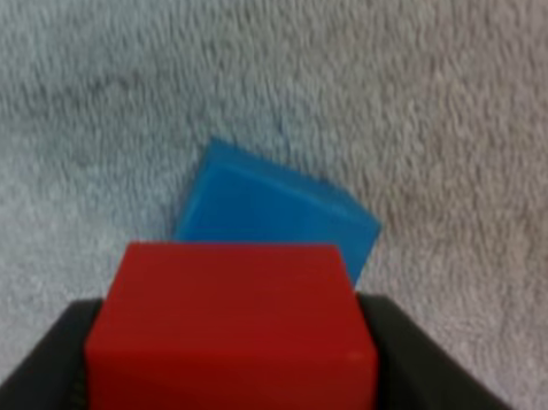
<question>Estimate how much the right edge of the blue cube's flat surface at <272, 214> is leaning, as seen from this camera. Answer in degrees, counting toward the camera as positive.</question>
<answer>-4</answer>
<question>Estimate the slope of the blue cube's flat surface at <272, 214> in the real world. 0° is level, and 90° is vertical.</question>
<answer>3°</answer>
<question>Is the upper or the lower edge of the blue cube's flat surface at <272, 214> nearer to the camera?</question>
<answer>upper</answer>
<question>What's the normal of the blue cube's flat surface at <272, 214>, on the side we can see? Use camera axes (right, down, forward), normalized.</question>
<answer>(0.06, 0.25, -0.97)</answer>
